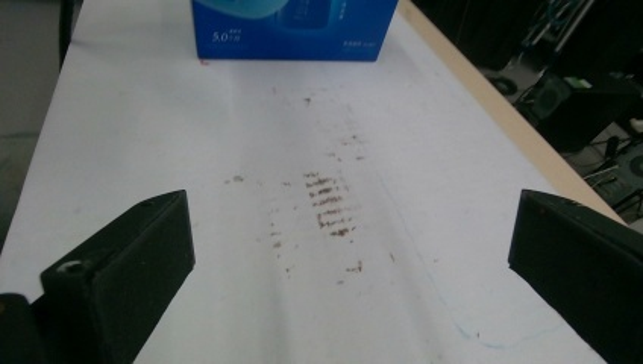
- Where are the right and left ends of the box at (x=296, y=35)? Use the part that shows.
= (x=393, y=36) and (x=195, y=35)
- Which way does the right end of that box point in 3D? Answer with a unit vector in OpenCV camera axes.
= x=0.95, y=-0.12, z=0.28
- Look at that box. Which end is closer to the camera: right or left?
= the left end
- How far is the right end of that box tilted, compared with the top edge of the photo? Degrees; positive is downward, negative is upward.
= 0
